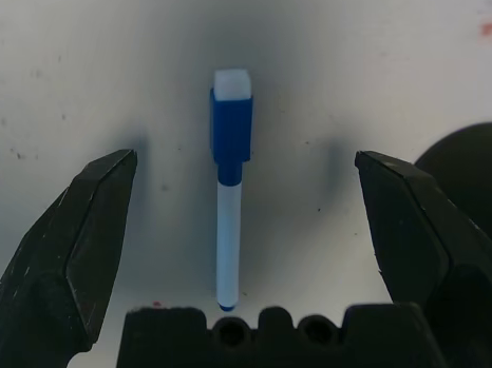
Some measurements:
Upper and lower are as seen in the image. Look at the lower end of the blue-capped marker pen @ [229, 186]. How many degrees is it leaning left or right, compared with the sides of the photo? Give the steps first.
Ends: lower [225, 310]; upper [233, 69]
Result: left by 2°
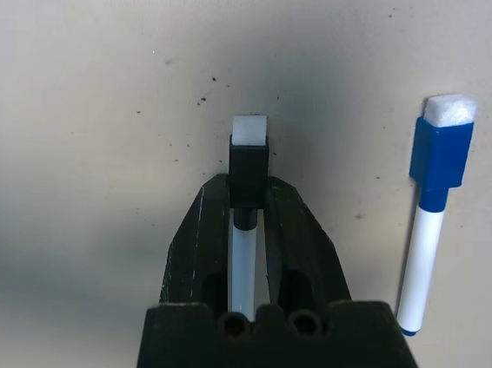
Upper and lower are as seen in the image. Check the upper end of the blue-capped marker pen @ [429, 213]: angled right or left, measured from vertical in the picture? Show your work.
Ends: upper [451, 94]; lower [406, 334]
Result: right
